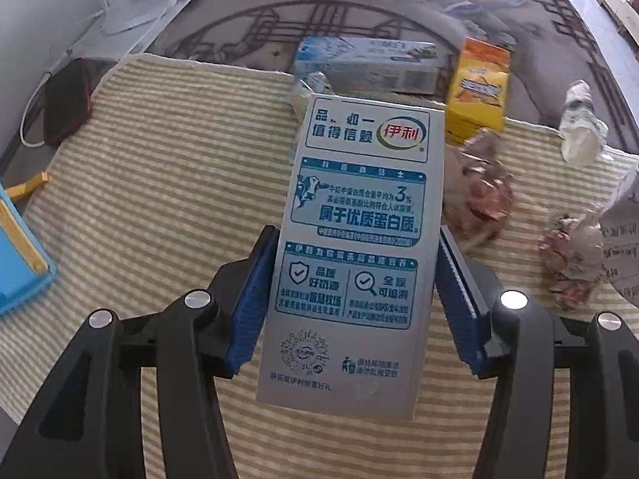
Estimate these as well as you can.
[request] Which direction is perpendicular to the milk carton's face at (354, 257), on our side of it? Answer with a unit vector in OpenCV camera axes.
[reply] x=-0.09, y=-0.10, z=-0.99
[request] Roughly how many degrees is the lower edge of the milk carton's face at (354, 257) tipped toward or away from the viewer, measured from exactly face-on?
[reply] 3 degrees toward
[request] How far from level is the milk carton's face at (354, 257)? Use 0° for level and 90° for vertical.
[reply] 16 degrees
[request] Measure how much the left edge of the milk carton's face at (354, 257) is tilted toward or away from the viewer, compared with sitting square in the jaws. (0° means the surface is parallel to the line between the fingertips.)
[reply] 0 degrees
